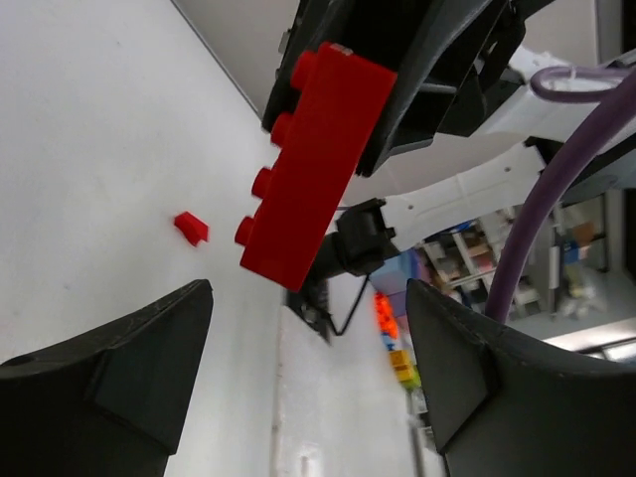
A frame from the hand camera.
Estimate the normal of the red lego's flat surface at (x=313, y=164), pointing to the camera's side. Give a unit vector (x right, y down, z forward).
[-0.09, 0.37, -0.92]
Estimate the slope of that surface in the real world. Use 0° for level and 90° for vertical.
83 degrees
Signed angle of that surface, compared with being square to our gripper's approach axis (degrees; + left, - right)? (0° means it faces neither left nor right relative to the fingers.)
5
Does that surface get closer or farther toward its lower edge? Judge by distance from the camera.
farther
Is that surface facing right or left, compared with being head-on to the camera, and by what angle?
6 degrees left
